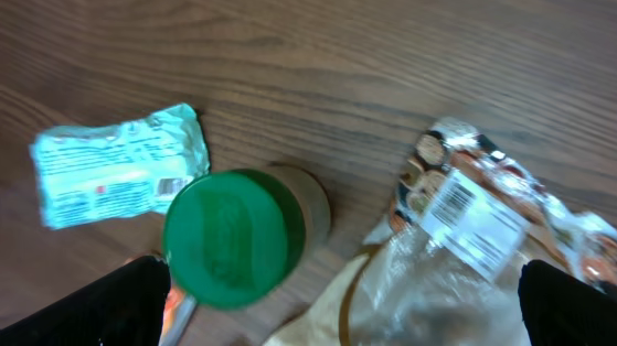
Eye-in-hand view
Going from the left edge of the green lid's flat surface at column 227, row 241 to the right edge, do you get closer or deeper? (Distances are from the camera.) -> Closer
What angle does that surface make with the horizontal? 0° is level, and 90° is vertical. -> 2°
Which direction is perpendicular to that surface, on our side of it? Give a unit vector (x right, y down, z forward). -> x=-0.28, y=0.06, z=-0.96
